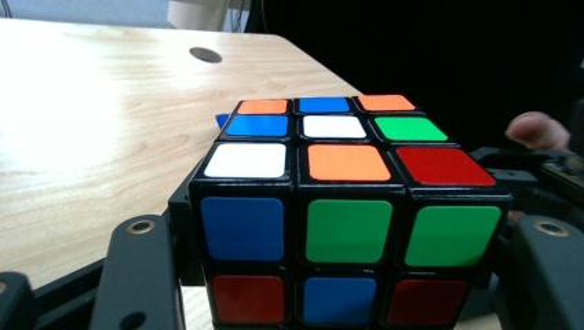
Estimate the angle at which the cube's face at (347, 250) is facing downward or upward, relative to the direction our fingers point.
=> downward by 8 deg
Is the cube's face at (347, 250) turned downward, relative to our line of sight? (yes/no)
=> yes
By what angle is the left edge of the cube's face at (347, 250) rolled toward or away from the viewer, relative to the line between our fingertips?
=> away from the viewer by 2 deg
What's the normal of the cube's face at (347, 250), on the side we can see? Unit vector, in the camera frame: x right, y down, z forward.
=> (-0.04, 0.44, -0.90)
